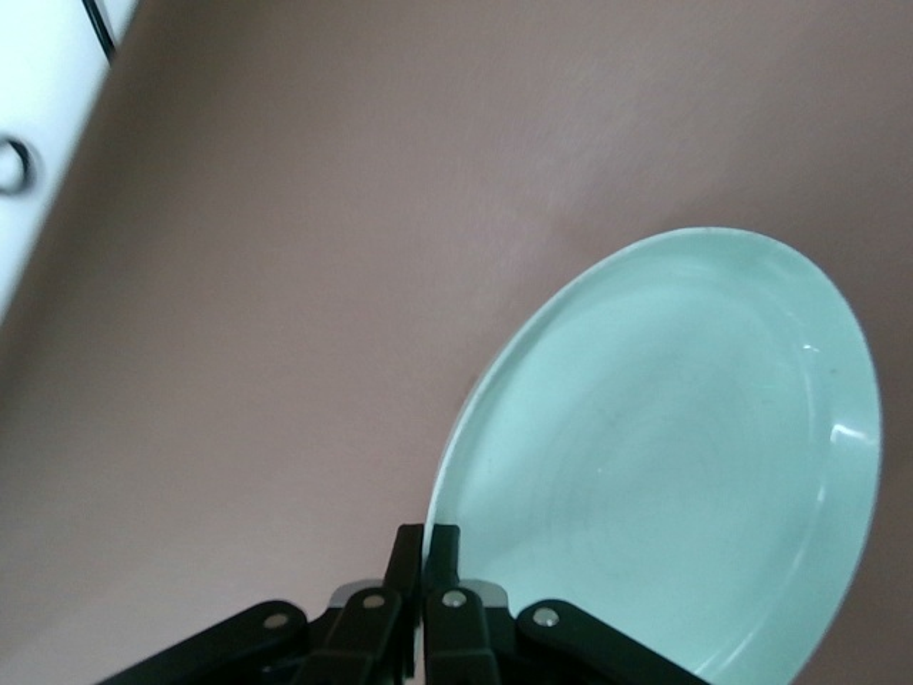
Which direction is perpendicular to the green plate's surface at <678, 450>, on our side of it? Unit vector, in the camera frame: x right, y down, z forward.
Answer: (0.29, 0.20, -0.94)
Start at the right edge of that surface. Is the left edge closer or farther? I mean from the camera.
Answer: closer
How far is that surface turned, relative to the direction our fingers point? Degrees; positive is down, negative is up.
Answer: 8
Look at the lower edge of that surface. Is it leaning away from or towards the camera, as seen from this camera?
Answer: away from the camera
